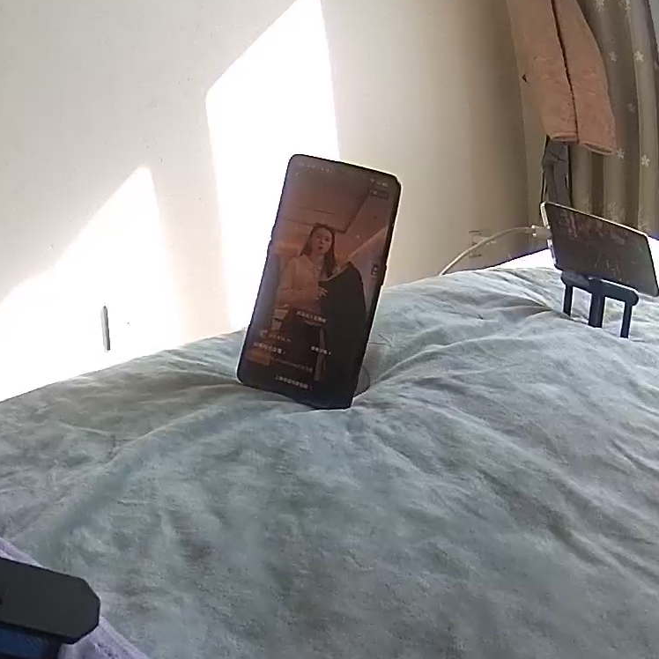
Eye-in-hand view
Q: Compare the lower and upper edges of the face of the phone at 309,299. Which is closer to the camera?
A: lower
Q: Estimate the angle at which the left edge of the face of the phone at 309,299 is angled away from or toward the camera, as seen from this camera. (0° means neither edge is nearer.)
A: away by 6°
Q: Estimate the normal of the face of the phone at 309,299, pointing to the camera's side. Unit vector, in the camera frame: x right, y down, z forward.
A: (-0.07, -0.15, -0.99)
